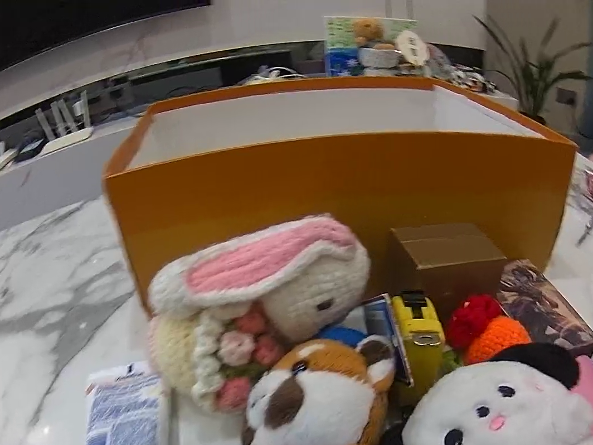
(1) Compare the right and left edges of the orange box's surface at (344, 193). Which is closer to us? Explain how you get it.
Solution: Normal (right, down, forward): [0.19, 0.44, -0.88]
Result: Left
